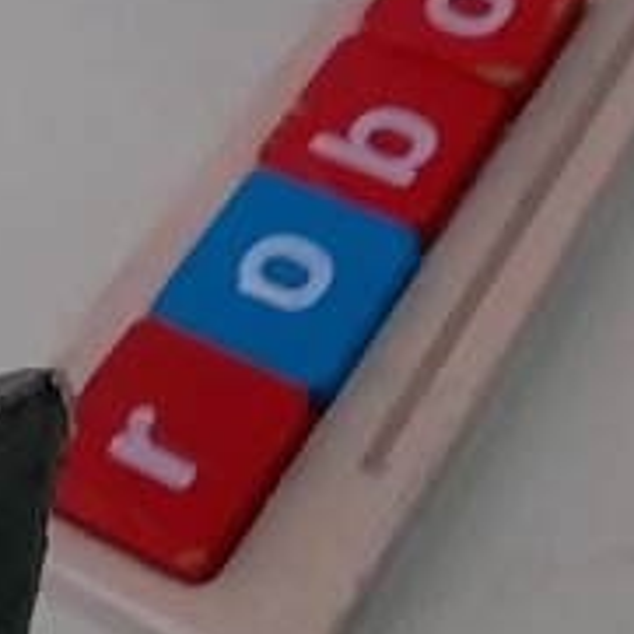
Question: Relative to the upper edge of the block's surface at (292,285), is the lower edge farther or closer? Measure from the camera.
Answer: closer

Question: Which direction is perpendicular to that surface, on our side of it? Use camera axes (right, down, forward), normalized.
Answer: (-0.09, -0.53, -0.84)

